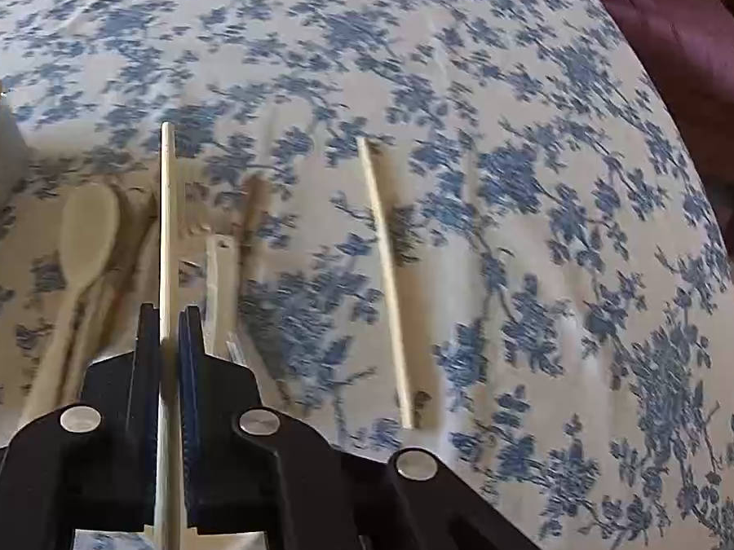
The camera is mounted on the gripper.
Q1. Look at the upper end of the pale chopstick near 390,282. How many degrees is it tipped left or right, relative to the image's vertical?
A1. 8° left

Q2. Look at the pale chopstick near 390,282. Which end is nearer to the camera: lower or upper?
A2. the lower end

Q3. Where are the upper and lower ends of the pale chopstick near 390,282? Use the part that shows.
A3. 363,136 and 404,430

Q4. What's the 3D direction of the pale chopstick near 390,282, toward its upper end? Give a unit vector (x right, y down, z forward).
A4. (-0.11, -0.83, 0.54)

